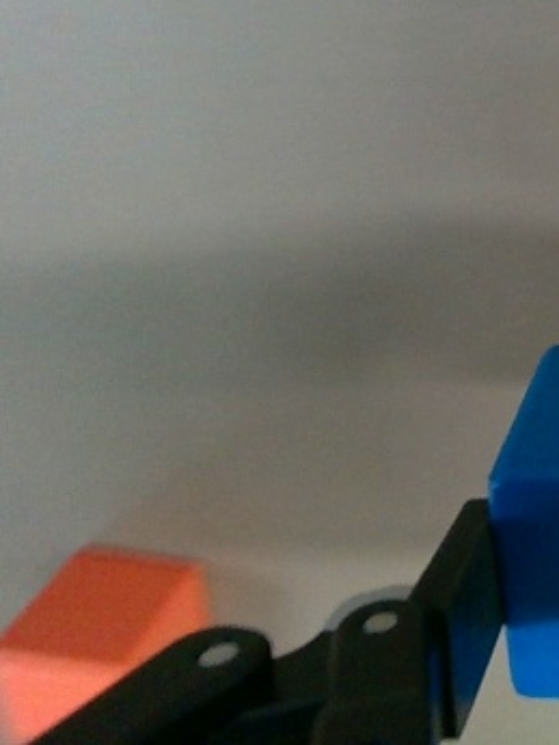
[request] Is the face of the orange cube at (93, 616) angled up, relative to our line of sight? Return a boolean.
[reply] true
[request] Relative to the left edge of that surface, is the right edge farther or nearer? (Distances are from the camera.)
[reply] nearer
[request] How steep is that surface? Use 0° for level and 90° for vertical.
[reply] 89 degrees
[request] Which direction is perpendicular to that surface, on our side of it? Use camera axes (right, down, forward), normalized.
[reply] x=-0.09, y=-0.79, z=-0.61
